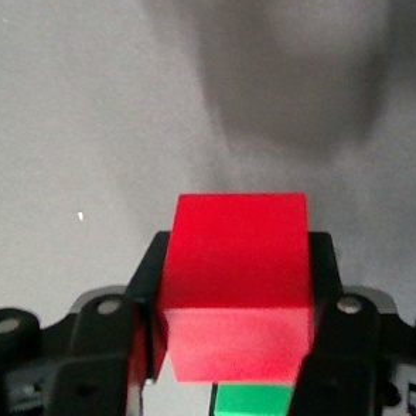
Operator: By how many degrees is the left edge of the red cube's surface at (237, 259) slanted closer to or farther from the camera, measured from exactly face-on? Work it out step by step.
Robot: Normal (right, down, forward): (-0.10, -0.63, -0.77)
Result: 4 degrees farther.
